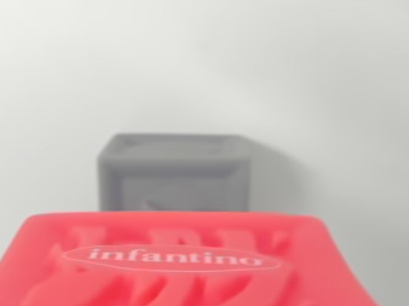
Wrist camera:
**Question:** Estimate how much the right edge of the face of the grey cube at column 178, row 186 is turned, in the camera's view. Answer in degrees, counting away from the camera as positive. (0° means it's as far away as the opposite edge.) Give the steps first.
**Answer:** Normal (right, down, forward): x=-0.05, y=0.21, z=-0.98
Result: -5

